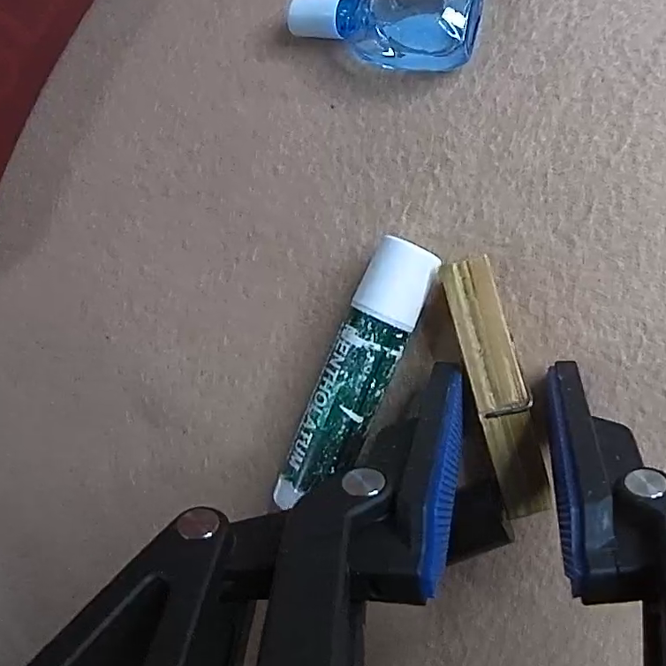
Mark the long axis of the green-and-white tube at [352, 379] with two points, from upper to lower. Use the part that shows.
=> [418, 246] and [290, 512]
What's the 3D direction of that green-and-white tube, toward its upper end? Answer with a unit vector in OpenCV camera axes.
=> [0.45, -0.89, -0.09]
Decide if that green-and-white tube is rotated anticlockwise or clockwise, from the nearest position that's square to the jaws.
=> Clockwise.
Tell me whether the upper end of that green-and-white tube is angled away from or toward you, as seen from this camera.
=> Toward me.
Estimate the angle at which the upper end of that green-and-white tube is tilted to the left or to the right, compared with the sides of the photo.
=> To the right by 26 degrees.
